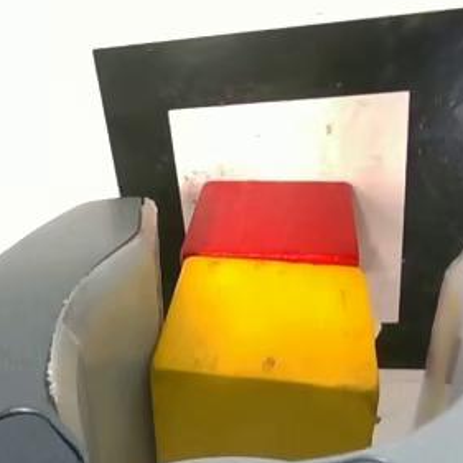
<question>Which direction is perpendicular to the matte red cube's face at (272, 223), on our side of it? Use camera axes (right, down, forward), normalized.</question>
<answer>[-0.03, -0.89, -0.45]</answer>
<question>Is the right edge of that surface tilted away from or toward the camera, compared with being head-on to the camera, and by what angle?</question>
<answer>0°</answer>
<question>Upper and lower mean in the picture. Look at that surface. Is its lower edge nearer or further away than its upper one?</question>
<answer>nearer</answer>
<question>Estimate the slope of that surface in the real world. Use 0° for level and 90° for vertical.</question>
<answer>89°</answer>
